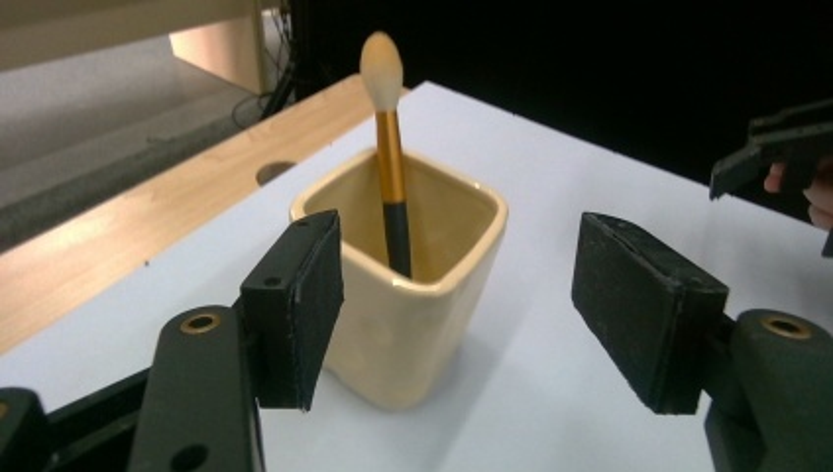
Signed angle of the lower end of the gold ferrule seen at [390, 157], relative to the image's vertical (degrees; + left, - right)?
-4
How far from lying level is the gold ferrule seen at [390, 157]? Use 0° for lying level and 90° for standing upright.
50°.
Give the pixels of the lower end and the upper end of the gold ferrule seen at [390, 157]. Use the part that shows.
[393, 202] and [386, 111]
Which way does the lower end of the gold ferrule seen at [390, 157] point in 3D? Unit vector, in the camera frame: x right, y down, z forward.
[0.07, 0.99, 0.09]
